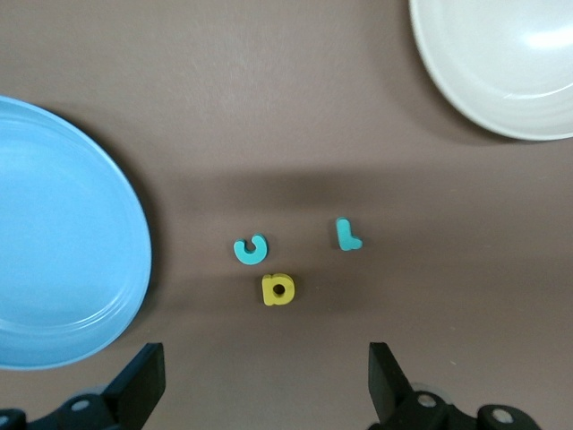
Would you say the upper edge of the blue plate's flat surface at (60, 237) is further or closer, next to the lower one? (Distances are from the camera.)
closer
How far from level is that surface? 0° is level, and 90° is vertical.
2 degrees
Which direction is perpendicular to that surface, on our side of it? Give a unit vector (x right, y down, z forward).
[0.01, 0.23, -0.97]
